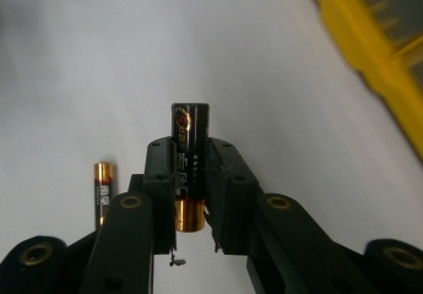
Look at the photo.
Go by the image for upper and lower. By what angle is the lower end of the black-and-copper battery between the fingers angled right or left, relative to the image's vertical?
left by 1 degree

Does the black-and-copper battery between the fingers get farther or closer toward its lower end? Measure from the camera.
farther

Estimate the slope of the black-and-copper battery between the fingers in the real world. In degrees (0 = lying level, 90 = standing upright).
20 degrees

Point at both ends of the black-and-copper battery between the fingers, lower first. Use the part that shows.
(189, 231) and (191, 103)

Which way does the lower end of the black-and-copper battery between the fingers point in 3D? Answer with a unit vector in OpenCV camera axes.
x=-0.02, y=0.99, z=0.17

